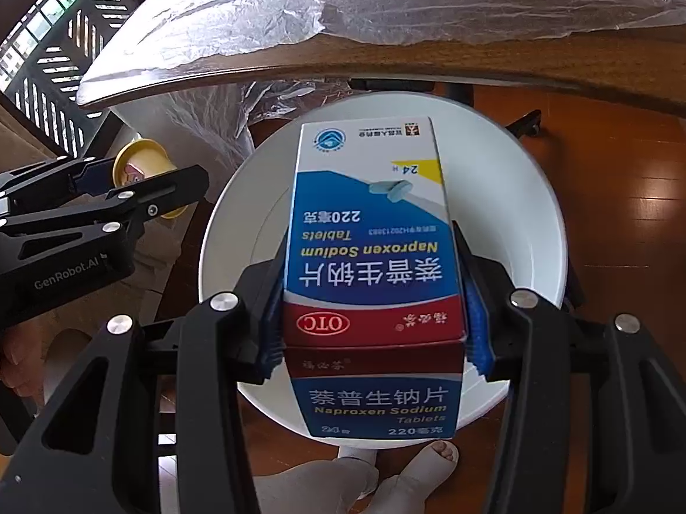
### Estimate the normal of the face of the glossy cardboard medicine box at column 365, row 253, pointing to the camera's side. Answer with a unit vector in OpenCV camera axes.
(-0.11, -0.42, -0.90)

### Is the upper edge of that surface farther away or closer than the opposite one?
Farther away.

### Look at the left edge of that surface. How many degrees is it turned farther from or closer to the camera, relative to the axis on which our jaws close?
Farther by 2 degrees.

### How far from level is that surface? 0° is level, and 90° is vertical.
14 degrees.

